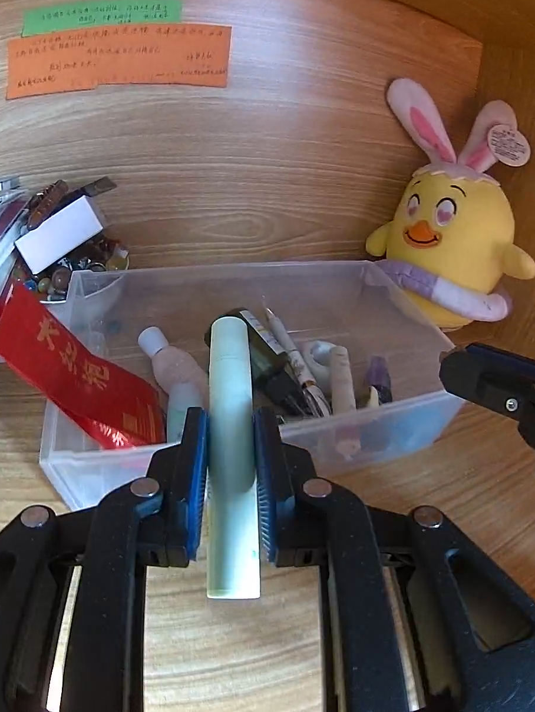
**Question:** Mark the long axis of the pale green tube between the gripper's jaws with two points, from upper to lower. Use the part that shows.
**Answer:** (228, 316) and (235, 599)

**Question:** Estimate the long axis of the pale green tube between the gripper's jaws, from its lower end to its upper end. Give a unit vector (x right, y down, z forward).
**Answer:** x=-0.07, y=-0.87, z=0.49

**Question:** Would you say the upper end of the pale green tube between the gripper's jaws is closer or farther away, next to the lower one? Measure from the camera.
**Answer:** farther away

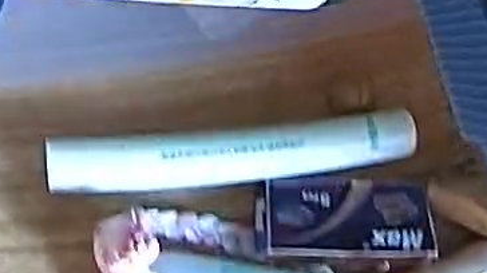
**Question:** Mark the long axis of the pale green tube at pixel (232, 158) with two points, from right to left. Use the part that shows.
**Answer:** (416, 130) and (46, 169)

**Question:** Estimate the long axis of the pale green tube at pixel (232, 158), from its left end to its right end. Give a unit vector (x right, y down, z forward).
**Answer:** x=0.97, y=-0.11, z=0.23

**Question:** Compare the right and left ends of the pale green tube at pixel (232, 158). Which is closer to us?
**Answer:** the left end

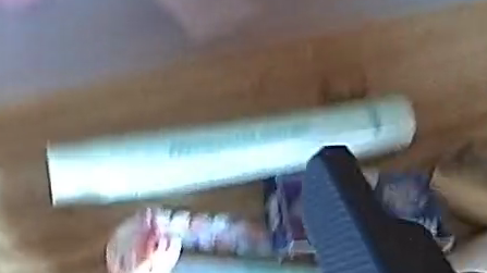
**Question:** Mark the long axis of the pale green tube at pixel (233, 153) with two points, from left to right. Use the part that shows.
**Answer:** (49, 184) and (415, 113)

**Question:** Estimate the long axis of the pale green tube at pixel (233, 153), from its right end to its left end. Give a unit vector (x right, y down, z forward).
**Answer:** x=-0.93, y=0.17, z=-0.32

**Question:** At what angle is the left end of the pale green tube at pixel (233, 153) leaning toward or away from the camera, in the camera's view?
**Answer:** 19° toward the camera

